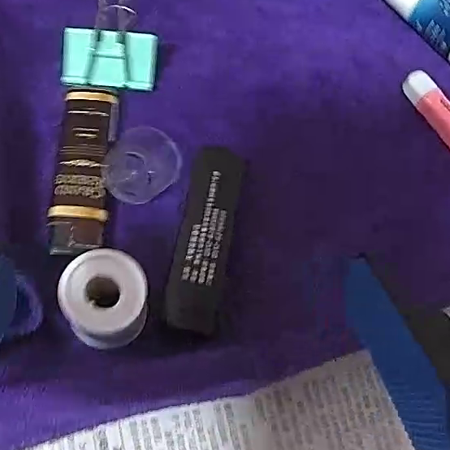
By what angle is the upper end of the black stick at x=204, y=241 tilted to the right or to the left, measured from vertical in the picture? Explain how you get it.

Ends: upper x=222, y=148; lower x=185, y=334
Result: right by 11 deg

